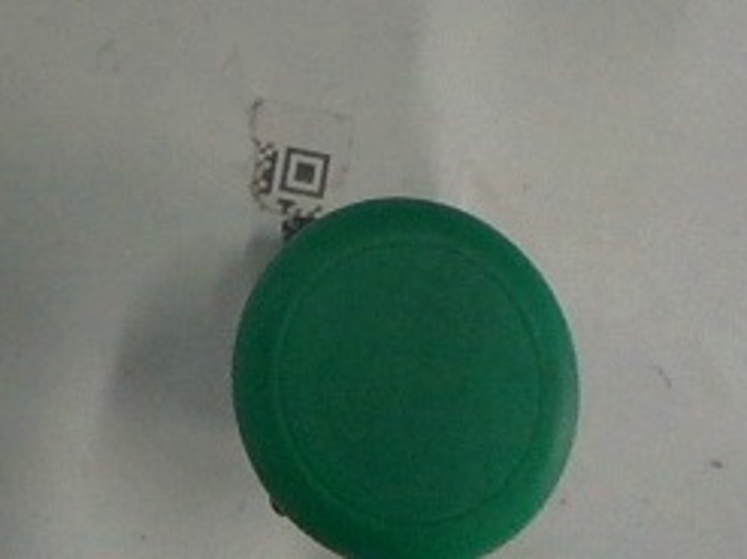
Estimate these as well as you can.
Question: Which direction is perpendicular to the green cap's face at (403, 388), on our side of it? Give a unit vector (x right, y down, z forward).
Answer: (0.08, -0.07, -0.99)

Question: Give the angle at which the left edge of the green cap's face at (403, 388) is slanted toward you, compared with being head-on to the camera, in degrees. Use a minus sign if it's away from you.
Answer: 6

